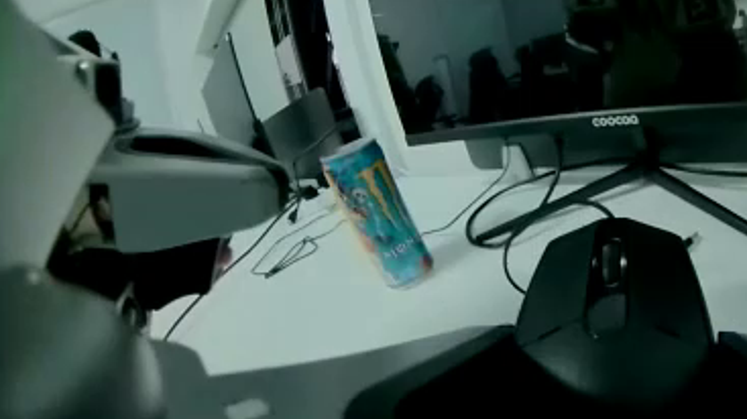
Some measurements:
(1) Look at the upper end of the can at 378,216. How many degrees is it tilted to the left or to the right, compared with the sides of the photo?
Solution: to the left by 28°
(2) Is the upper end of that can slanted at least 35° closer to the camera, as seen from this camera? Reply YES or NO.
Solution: NO
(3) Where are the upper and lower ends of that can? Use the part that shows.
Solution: 345,145 and 416,281
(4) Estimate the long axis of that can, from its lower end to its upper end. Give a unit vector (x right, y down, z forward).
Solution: (-0.44, -0.86, -0.27)
